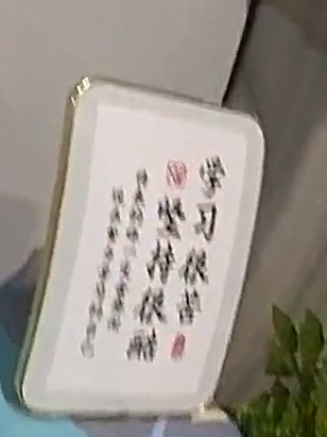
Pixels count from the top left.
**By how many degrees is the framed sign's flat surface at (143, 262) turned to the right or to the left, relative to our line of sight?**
33 degrees right

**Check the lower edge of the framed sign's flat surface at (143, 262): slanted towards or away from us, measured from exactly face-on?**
Away

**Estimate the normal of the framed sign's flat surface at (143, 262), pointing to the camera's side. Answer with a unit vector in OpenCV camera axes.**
(0.56, 0.12, -0.82)

